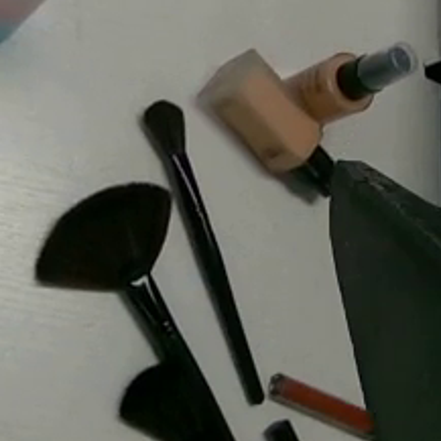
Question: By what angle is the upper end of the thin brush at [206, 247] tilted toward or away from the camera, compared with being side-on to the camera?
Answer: toward by 4°

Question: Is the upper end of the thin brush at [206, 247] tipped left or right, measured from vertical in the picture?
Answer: left

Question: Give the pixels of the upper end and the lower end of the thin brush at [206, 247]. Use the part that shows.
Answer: [156, 102] and [259, 403]

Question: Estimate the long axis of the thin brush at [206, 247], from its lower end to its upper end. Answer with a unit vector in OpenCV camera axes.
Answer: x=-0.32, y=-0.95, z=-0.05

